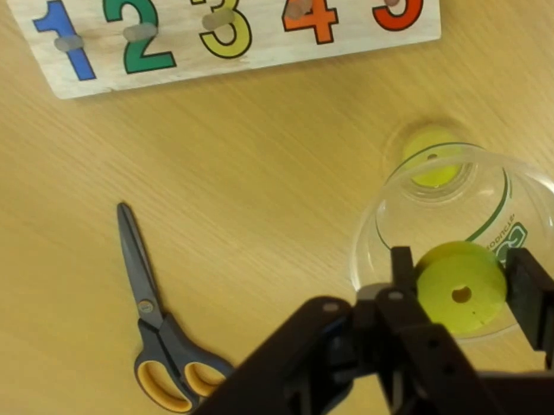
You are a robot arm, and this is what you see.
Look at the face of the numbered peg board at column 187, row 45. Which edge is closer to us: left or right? the right edge
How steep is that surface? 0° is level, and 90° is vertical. 0°
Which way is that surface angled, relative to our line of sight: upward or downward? downward
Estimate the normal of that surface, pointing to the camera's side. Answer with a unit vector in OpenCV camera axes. x=-0.19, y=0.47, z=-0.86
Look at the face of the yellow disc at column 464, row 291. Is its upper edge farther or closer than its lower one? closer
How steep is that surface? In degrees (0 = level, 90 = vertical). 14°
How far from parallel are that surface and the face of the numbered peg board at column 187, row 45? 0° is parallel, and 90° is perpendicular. 14°
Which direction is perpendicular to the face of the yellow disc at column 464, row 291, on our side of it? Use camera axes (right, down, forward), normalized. x=-0.16, y=0.25, z=-0.96
